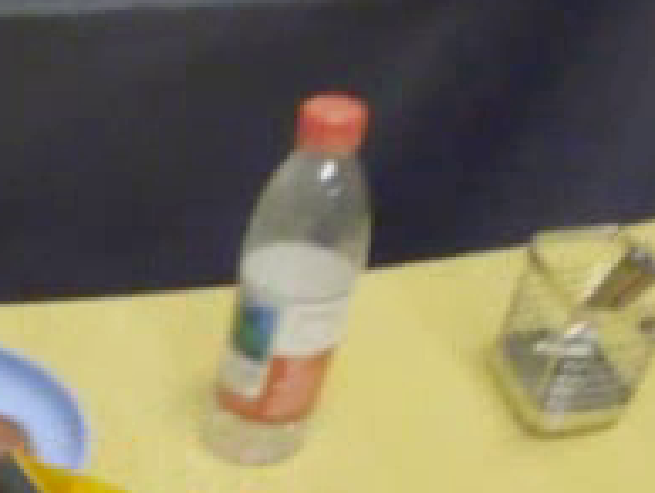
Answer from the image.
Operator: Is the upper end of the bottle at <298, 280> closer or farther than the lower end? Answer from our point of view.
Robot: Closer.
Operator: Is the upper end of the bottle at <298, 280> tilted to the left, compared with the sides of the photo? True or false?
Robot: False.
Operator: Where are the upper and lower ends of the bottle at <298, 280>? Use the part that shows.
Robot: <335, 94> and <244, 463>
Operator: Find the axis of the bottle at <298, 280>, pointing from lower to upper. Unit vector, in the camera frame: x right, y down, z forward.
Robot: x=0.17, y=-0.91, z=-0.37
